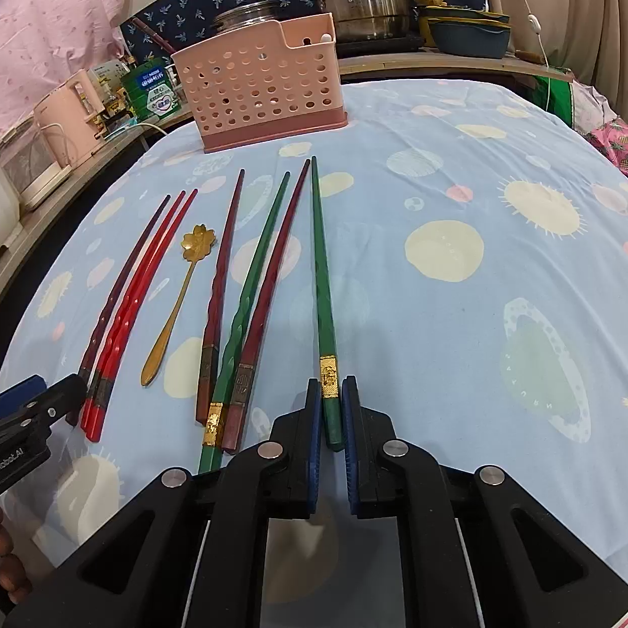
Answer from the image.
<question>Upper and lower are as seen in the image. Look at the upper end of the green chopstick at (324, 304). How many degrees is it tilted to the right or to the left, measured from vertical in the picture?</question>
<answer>Left by 4°</answer>
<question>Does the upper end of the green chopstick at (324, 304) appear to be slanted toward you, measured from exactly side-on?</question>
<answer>No</answer>
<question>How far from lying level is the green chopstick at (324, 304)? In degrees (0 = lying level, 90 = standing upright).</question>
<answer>1°</answer>
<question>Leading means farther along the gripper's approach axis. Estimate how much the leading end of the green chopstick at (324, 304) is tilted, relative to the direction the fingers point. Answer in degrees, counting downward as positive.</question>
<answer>-37</answer>
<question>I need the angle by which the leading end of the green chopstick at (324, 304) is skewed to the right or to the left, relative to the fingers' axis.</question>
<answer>Left by 5°</answer>
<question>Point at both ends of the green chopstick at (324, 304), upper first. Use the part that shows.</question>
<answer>(313, 157) and (335, 451)</answer>
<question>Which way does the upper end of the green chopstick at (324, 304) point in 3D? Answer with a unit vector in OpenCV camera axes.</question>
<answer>[-0.04, -0.78, 0.62]</answer>
